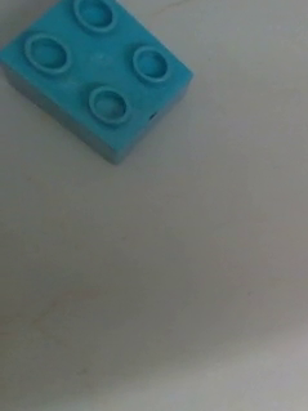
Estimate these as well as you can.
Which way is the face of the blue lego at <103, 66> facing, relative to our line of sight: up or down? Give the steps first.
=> Normal (right, down, forward): [0.11, -0.13, -0.99]
Result: Up
